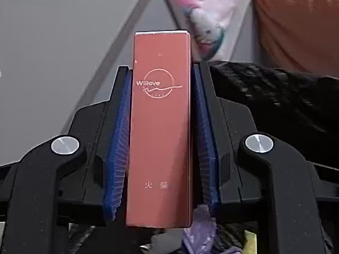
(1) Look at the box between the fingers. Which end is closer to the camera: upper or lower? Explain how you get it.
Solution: Ends: lower x=160, y=227; upper x=162, y=31
Axis, upper to lower (right, down, forward): [0.00, 0.98, -0.19]
Result: lower
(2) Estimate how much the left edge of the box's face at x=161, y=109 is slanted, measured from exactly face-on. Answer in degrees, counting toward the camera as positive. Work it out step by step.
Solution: Normal (right, down, forward): [-0.05, -0.21, -0.98]
Result: -4
